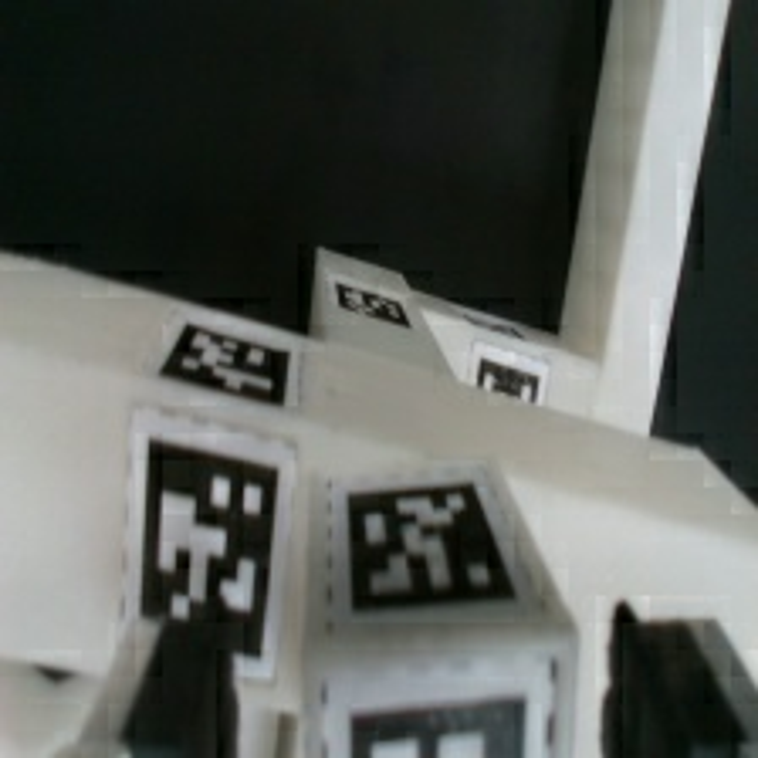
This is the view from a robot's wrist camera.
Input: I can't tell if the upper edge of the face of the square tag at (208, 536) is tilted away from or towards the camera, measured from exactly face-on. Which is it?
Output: towards the camera
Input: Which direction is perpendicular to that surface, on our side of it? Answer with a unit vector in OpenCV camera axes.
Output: [0.10, 0.28, -0.96]
